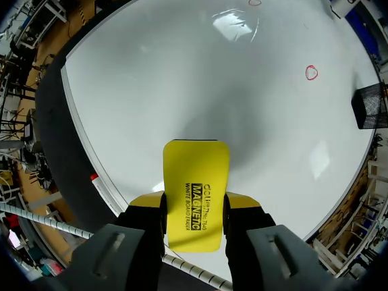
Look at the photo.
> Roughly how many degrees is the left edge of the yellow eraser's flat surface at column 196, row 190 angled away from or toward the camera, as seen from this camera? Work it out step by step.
Normal (right, down, forward): [-0.02, 0.02, -1.00]
Result: 0 degrees.
